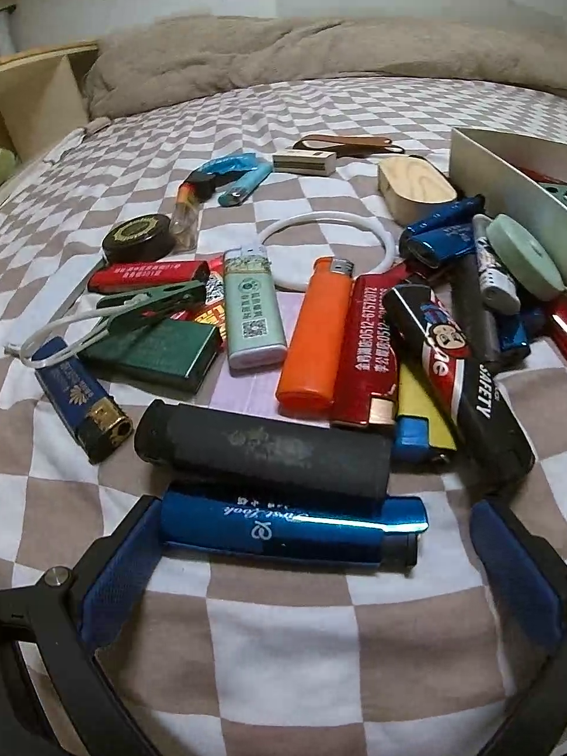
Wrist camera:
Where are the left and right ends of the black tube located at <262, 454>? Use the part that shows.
<135, 429> and <390, 474>
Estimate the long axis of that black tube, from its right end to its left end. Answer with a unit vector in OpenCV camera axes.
[-0.97, -0.13, 0.21]
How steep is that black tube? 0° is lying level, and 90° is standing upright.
1 deg.
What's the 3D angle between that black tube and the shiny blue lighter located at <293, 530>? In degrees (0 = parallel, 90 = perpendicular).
5 deg.
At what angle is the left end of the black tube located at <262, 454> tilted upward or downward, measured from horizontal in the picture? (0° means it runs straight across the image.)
10 deg upward.
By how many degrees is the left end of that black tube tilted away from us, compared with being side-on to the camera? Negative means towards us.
16
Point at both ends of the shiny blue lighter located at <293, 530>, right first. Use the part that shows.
<428, 537> and <159, 510>
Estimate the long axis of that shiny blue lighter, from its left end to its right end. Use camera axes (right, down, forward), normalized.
[0.98, 0.06, -0.16]
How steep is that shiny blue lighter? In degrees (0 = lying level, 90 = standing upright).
1 deg.
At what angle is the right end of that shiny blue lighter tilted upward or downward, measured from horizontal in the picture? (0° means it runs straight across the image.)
6 deg downward.
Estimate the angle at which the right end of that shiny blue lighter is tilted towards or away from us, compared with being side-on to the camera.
7 deg towards us.
